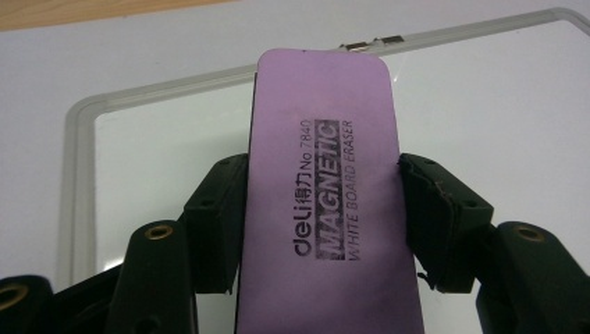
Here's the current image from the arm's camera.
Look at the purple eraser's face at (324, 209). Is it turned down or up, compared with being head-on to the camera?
up

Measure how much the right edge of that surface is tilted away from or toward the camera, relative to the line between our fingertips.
5° away from the camera

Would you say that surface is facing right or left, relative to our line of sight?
right

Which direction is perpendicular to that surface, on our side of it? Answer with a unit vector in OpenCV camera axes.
x=0.08, y=-0.36, z=-0.93

